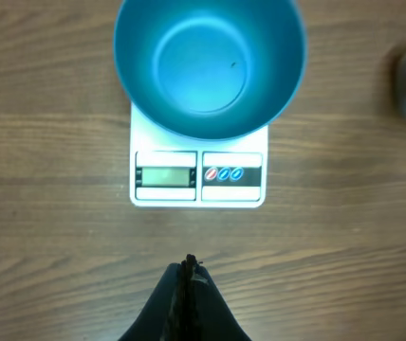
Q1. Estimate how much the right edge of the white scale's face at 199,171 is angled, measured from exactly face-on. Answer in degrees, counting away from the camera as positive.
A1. 5

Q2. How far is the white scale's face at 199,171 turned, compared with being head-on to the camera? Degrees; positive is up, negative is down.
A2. -5

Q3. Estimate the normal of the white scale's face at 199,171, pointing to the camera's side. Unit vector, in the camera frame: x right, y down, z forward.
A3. x=0.10, y=0.08, z=-0.99

